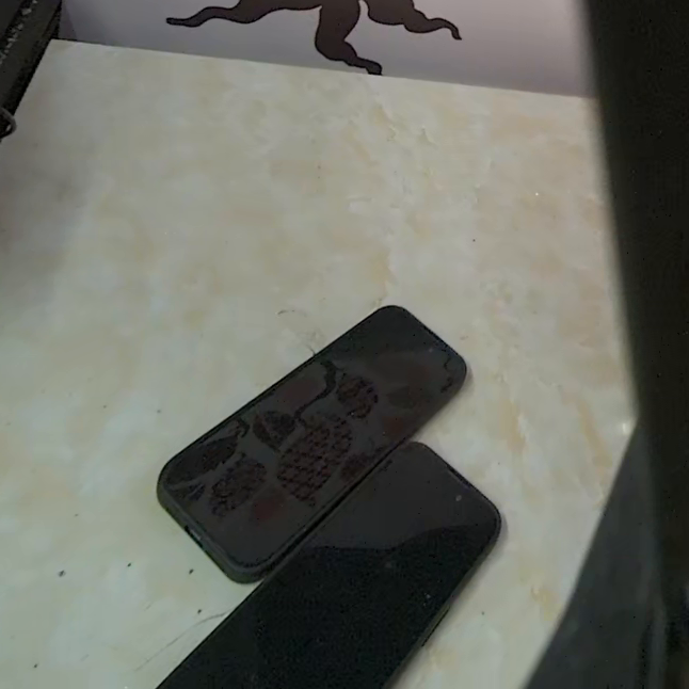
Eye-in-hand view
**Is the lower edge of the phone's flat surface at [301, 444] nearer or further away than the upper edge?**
nearer

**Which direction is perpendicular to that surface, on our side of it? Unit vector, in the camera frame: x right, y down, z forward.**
[0.14, -0.63, -0.76]

